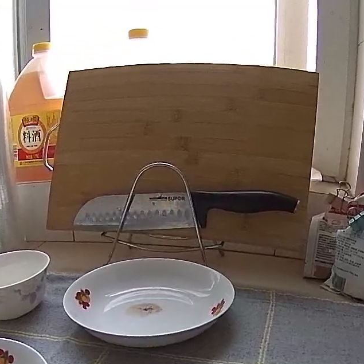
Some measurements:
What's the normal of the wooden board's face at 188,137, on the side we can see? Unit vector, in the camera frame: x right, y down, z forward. [-0.23, -0.19, -0.95]
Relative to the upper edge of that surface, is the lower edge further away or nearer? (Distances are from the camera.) nearer
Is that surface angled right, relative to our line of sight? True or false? false
